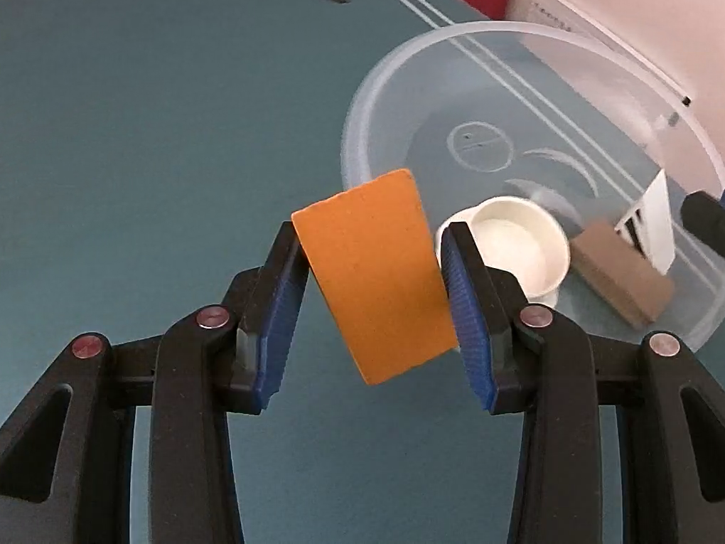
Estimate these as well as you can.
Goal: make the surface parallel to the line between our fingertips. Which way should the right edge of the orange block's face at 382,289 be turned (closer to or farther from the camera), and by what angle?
turn it closer to the camera by 13°
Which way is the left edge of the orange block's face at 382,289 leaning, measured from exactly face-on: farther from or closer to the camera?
closer
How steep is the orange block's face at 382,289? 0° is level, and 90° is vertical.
49°
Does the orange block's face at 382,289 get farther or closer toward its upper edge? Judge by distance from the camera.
closer
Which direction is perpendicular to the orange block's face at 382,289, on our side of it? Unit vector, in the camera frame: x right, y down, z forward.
(0.21, 0.41, -0.89)
